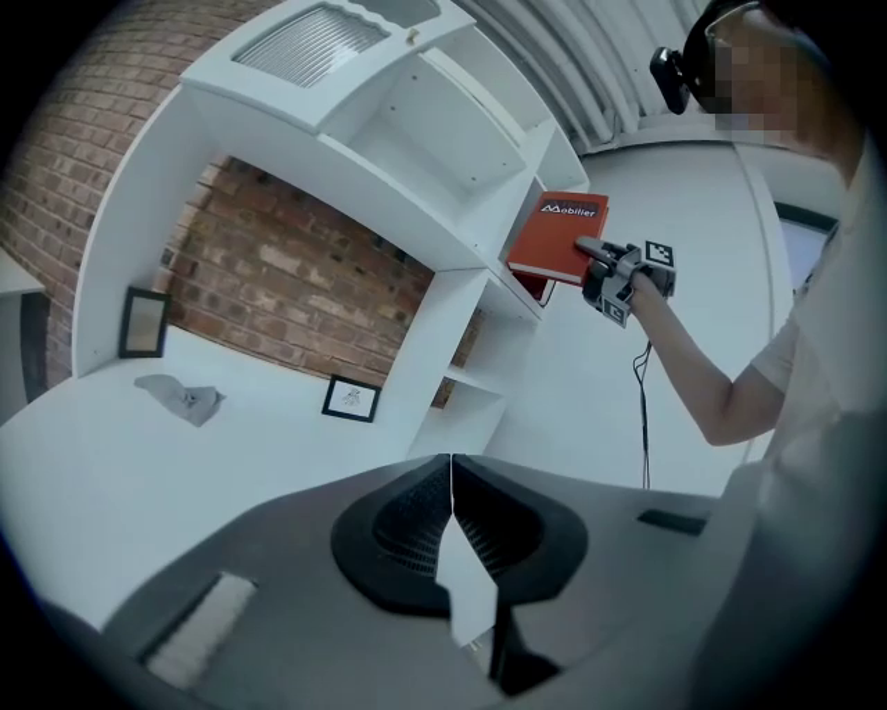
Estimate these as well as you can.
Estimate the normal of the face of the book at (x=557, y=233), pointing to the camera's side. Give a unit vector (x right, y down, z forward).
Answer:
x=-0.57, y=-0.28, z=-0.77
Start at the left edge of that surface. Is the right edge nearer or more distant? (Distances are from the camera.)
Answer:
Nearer.
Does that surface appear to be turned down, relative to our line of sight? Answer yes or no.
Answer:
No.
